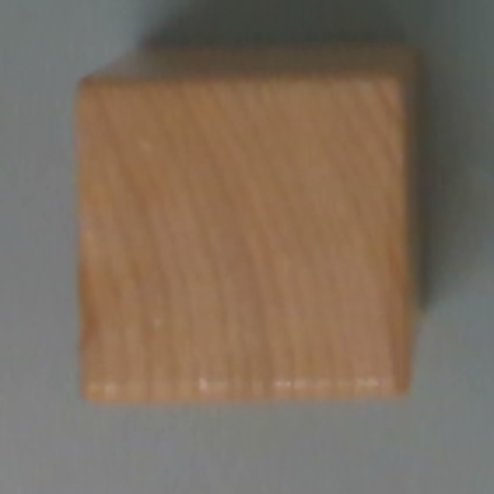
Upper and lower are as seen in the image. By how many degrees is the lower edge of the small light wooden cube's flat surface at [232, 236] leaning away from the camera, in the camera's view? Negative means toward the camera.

11

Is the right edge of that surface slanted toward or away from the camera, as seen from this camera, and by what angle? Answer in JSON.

{"direction": "toward", "degrees": 8}

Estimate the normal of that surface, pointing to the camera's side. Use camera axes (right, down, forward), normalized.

[-0.13, 0.19, -0.97]

